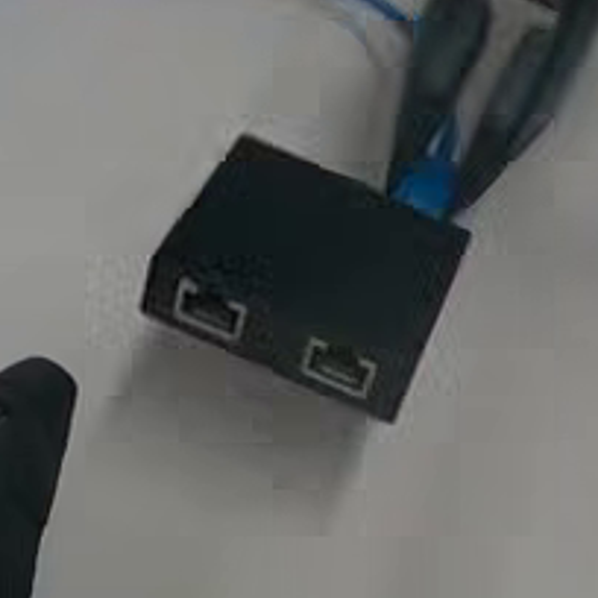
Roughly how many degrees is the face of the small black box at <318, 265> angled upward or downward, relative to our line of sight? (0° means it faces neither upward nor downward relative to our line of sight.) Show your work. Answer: Normal (right, down, forward): (0.12, -0.60, -0.79)
Result: Up by 39°
